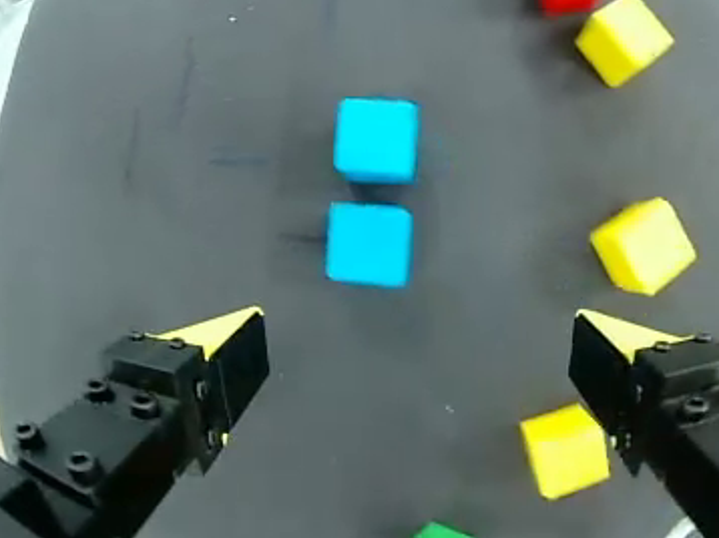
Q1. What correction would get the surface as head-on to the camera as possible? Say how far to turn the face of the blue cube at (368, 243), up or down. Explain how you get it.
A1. Normal (right, down, forward): x=-0.14, y=0.07, z=-0.99
Result: Turn it up by 1°.

